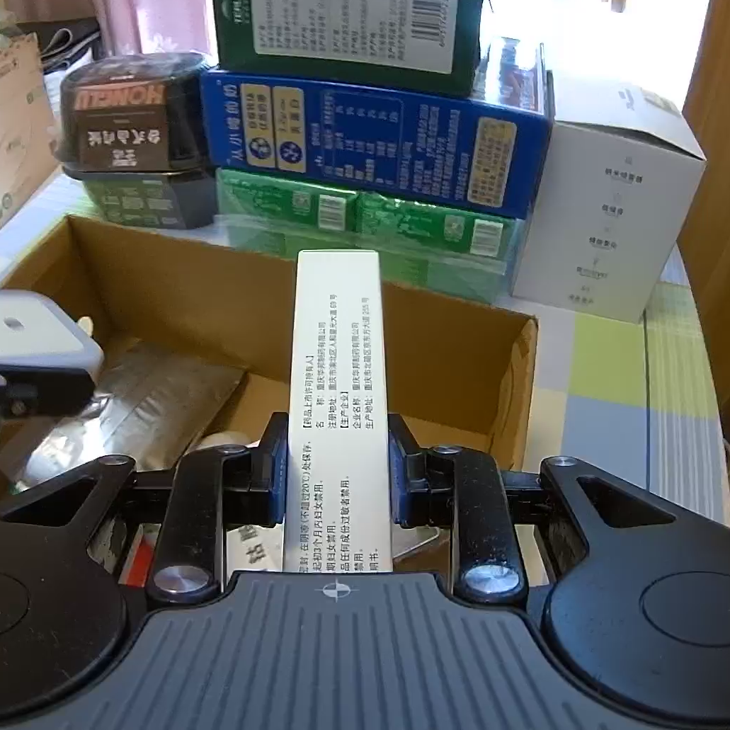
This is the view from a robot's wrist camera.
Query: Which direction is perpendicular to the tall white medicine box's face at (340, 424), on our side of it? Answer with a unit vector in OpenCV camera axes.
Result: (0.01, -0.50, -0.87)
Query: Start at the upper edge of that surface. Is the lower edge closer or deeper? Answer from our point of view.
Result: Closer
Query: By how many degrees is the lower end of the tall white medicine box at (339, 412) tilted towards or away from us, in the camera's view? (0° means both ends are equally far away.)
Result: Towards us by 27 degrees
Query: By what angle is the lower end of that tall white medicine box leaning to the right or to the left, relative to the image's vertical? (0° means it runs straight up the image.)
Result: To the right by 2 degrees
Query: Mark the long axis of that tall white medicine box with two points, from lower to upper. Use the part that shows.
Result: (344, 573) and (334, 249)
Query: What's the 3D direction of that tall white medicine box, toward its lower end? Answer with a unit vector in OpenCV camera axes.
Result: (0.06, 0.87, -0.50)
